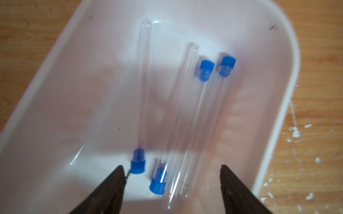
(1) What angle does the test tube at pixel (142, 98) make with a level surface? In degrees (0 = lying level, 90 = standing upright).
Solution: 1°
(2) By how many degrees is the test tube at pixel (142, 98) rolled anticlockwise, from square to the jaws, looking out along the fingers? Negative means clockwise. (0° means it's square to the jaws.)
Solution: -3
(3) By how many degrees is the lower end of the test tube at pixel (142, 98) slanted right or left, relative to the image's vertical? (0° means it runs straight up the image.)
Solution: left by 3°
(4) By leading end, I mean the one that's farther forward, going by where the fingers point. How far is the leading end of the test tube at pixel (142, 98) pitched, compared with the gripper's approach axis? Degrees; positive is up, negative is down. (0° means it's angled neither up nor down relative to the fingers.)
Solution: 59
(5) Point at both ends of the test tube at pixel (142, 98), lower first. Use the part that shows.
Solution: (138, 173) and (147, 19)
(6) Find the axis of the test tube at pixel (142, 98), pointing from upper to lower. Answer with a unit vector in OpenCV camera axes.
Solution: x=-0.04, y=1.00, z=-0.05
